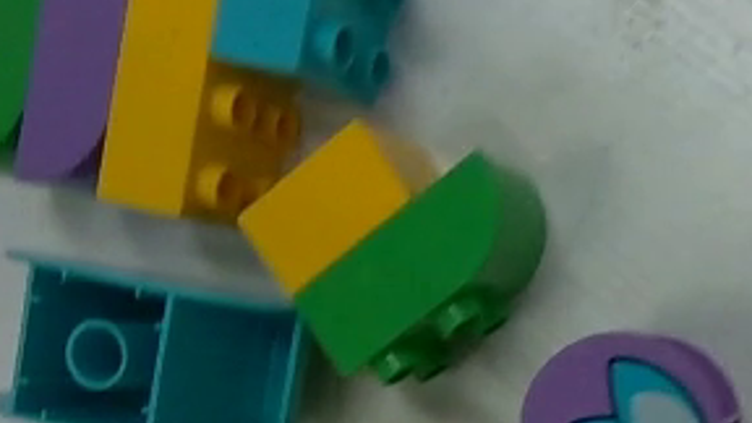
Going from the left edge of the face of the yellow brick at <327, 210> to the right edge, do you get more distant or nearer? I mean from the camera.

nearer

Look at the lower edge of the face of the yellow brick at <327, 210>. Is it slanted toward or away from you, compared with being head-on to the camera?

toward

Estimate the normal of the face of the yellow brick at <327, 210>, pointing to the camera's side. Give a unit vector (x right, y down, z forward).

x=-0.41, y=-0.13, z=-0.90

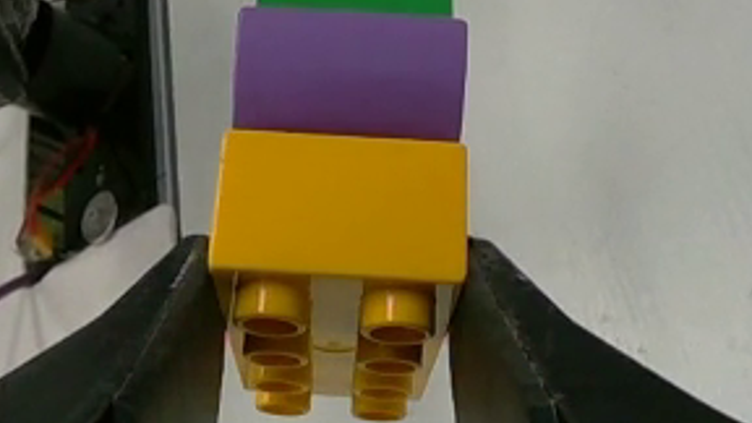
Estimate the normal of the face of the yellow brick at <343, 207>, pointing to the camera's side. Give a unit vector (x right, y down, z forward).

x=0.04, y=-0.33, z=-0.94

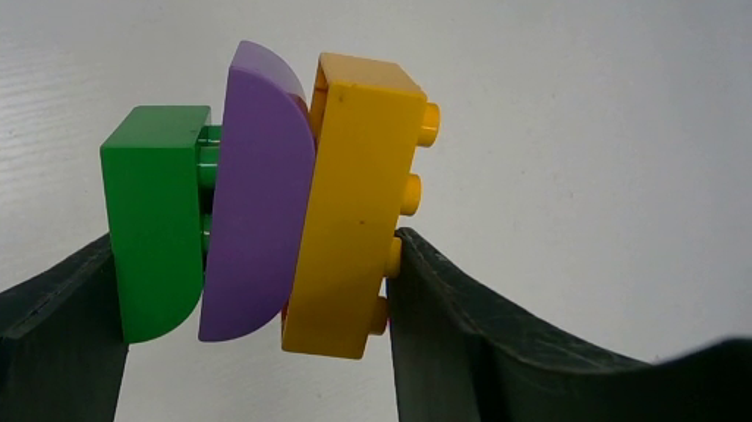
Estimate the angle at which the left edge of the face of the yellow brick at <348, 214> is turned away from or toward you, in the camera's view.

toward by 7°

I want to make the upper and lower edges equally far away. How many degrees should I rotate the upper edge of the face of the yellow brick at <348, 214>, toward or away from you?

turn it away from me by 25°

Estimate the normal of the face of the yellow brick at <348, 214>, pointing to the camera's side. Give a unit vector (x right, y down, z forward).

x=0.15, y=0.42, z=-0.90

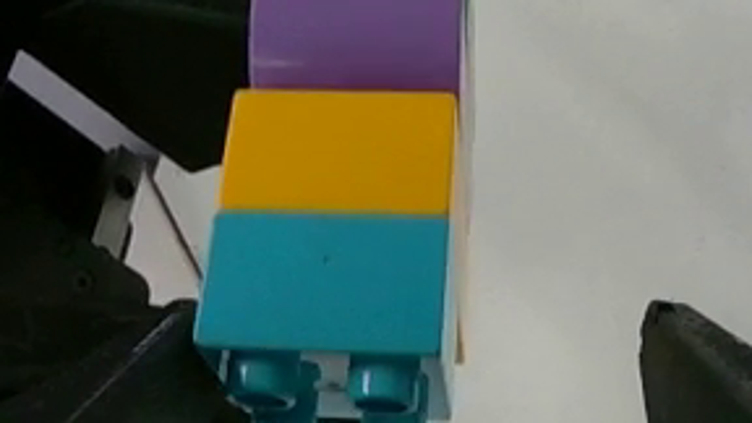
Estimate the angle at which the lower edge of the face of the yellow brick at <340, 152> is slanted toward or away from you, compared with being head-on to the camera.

toward by 31°

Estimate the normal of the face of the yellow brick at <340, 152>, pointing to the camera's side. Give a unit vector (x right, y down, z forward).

x=-0.15, y=-0.45, z=-0.88

